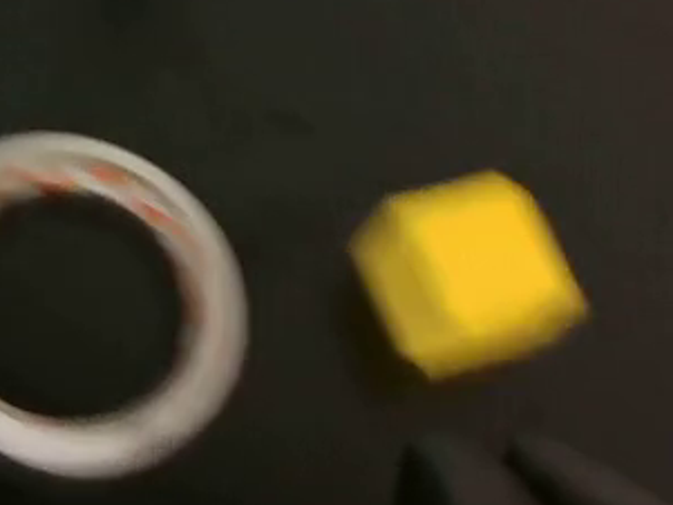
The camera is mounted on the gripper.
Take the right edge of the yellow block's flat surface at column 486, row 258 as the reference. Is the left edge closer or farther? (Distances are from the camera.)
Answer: Closer
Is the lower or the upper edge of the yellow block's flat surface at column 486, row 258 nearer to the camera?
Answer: The lower edge
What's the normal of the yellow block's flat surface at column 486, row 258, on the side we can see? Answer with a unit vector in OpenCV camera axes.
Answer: x=0.29, y=-0.36, z=-0.89
